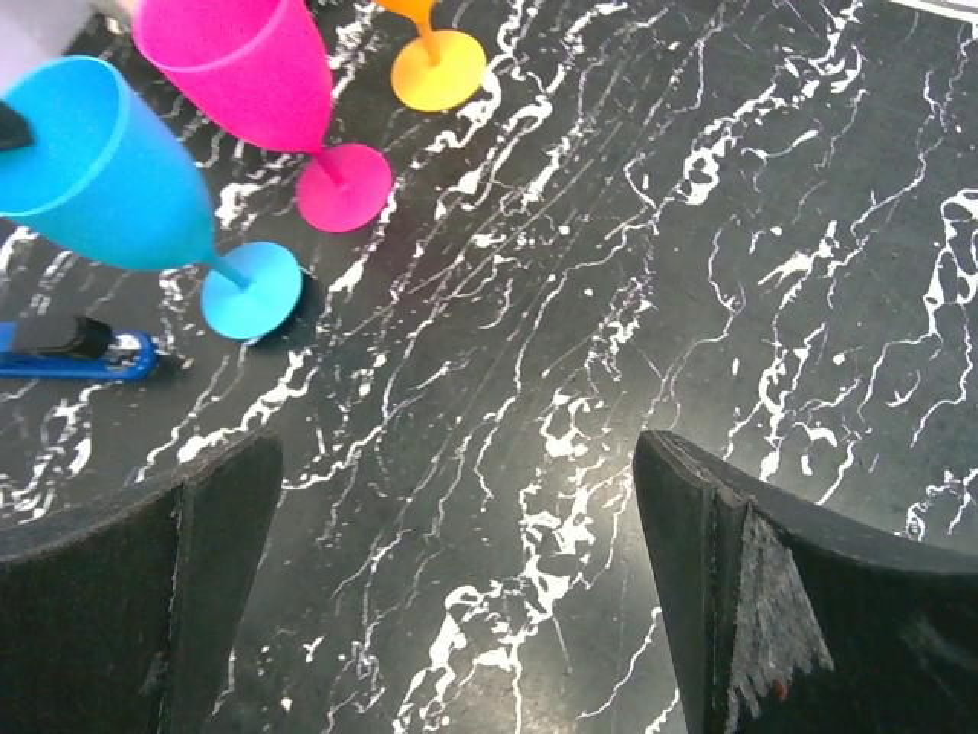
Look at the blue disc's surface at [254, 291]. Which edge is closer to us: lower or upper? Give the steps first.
Normal (right, down, forward): (-0.20, -0.21, -0.96)
Result: lower

